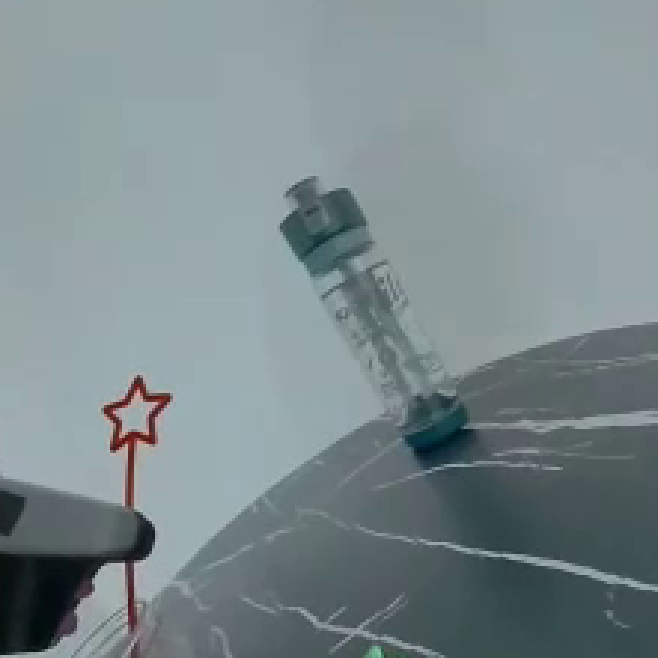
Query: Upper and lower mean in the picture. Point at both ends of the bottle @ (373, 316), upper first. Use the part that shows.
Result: (297, 182) and (443, 440)
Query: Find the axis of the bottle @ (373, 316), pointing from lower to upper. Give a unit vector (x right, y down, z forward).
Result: [-0.51, -0.86, 0.02]
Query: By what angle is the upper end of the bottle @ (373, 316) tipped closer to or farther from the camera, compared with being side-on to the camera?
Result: 0°
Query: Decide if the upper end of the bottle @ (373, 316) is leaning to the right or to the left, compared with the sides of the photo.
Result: Left
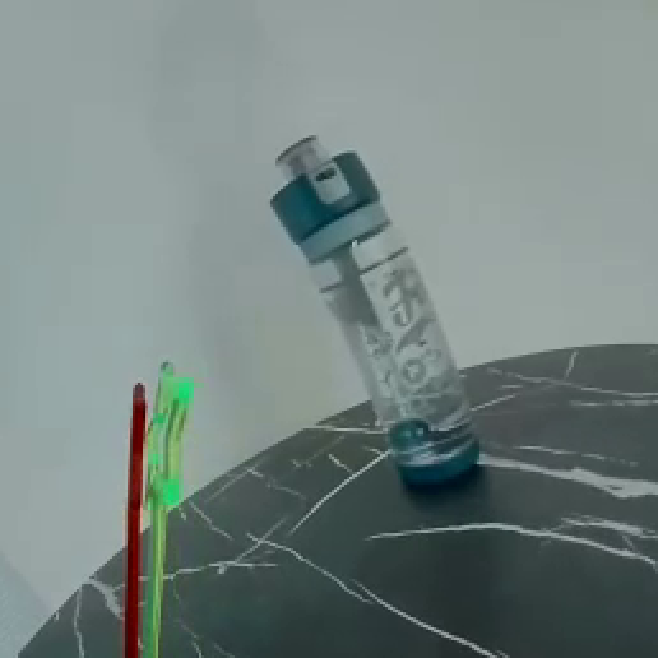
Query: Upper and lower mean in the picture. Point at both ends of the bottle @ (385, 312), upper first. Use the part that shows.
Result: (294, 145) and (445, 483)
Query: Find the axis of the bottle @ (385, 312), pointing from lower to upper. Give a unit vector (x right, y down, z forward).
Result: [-0.43, -0.89, -0.13]
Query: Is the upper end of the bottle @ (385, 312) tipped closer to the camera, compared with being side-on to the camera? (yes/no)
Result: Yes
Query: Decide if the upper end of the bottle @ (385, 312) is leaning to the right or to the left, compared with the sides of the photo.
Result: Left
